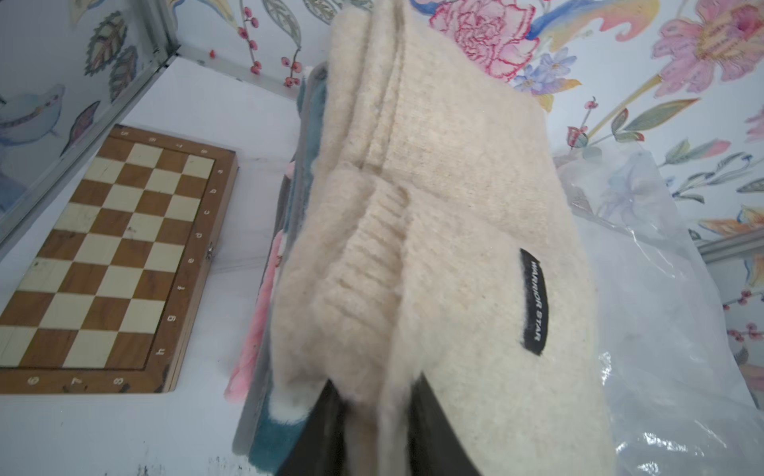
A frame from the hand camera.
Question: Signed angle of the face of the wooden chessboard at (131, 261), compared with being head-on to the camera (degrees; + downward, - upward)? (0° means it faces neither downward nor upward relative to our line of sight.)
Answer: -22

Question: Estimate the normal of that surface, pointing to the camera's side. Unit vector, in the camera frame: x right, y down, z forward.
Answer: (0.33, -0.41, -0.85)

